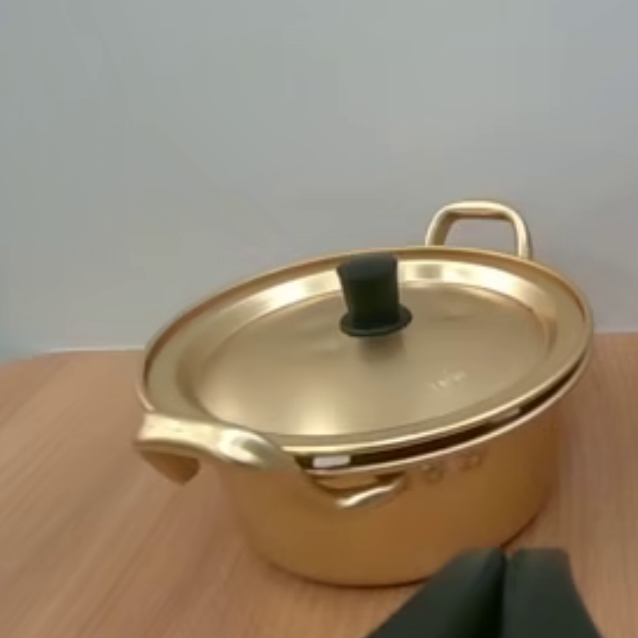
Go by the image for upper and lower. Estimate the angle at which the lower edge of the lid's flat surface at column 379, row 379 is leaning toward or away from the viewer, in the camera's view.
61 degrees toward.
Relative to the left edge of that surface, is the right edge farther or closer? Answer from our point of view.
Closer.
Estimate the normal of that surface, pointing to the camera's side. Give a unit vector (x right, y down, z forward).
x=-0.18, y=-0.89, z=-0.41
